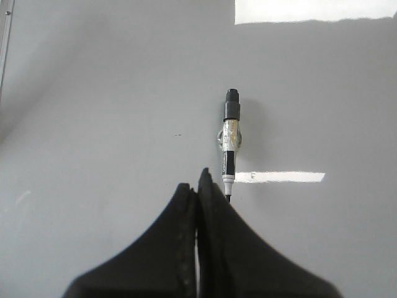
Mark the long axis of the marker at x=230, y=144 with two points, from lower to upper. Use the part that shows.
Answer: x=227, y=201 and x=233, y=89
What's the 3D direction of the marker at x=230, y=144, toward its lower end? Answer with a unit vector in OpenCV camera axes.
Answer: (-0.08, 0.97, -0.21)
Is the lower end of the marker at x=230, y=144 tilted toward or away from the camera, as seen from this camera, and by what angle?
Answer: Toward the camera by 14°.
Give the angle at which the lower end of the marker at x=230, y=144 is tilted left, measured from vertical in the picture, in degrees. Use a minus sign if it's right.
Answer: 3
